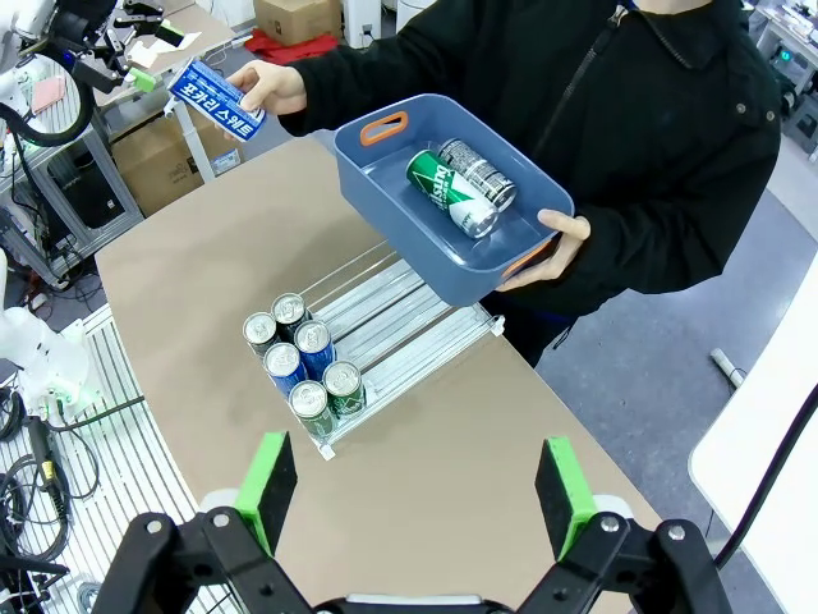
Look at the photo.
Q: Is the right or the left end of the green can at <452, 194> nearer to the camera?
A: right
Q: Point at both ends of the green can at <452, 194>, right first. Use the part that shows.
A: <491, 230> and <413, 158>
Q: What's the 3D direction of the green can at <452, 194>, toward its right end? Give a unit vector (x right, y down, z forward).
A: x=0.62, y=0.71, z=-0.33
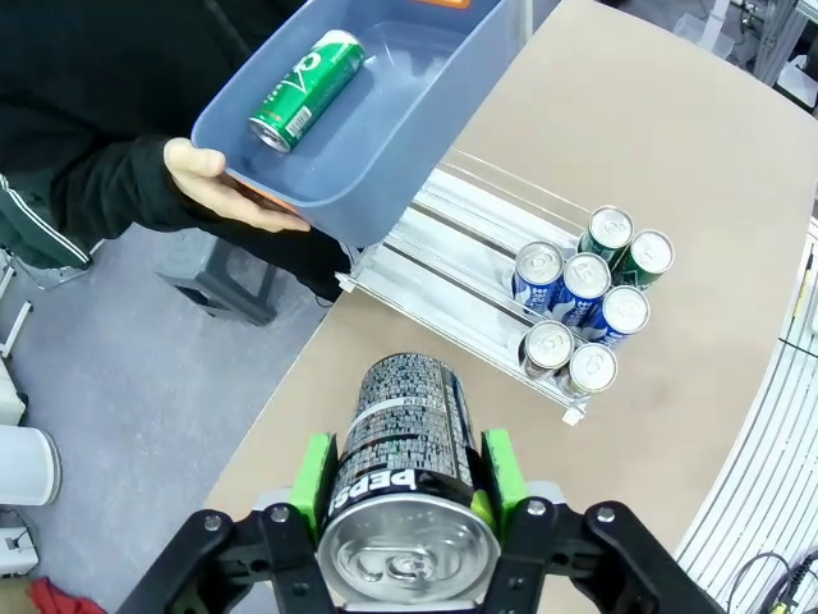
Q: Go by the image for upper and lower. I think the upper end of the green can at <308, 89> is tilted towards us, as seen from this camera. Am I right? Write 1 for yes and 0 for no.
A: 0
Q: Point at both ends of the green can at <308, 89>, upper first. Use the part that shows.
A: <356, 39> and <263, 141>
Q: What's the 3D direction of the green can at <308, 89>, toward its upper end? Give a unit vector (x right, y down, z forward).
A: x=0.57, y=-0.81, z=0.11
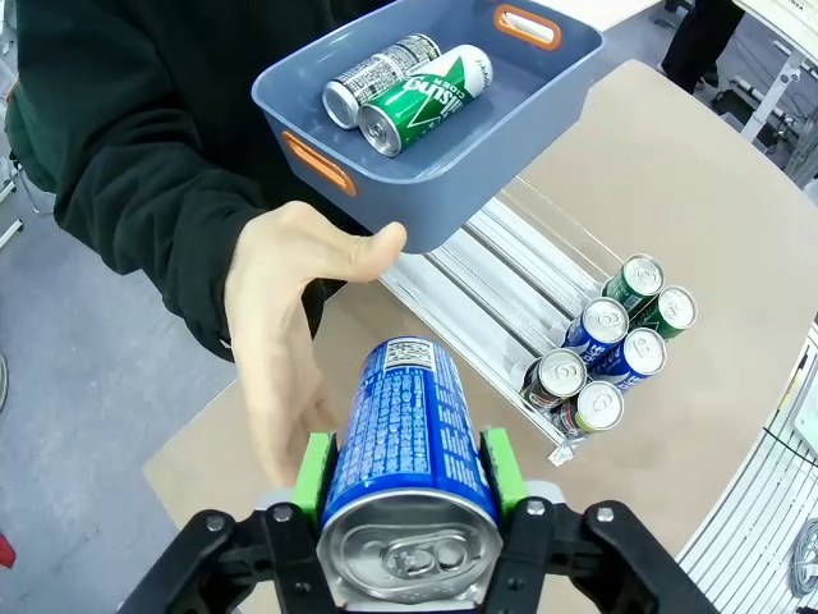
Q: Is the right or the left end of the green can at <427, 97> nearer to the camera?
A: left
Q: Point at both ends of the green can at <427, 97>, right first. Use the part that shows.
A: <487, 56> and <368, 141>
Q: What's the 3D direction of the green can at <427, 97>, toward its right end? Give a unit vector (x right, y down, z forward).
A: x=0.70, y=-0.68, z=0.22
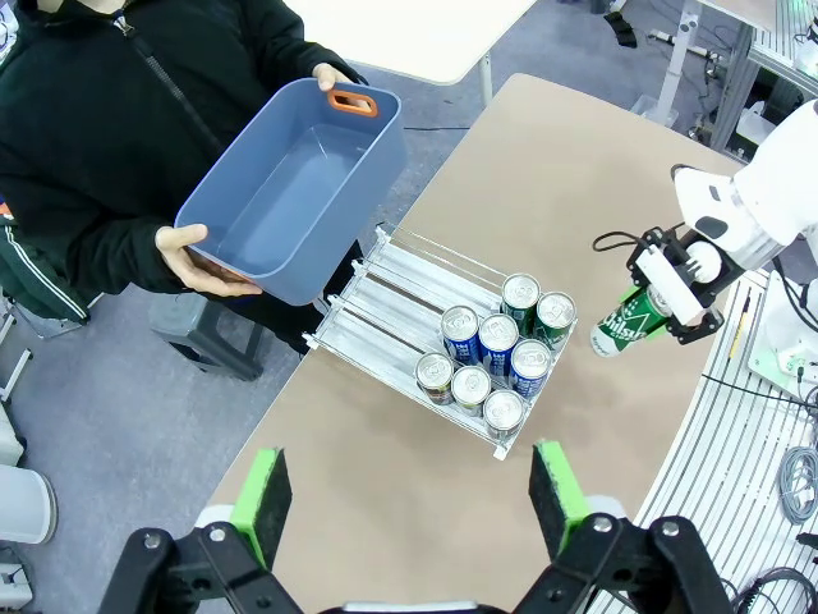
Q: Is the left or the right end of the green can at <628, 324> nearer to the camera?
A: right
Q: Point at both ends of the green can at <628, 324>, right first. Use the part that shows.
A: <662, 298> and <594, 350>
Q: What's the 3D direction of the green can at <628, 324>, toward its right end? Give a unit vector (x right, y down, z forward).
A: x=0.26, y=-0.48, z=-0.84
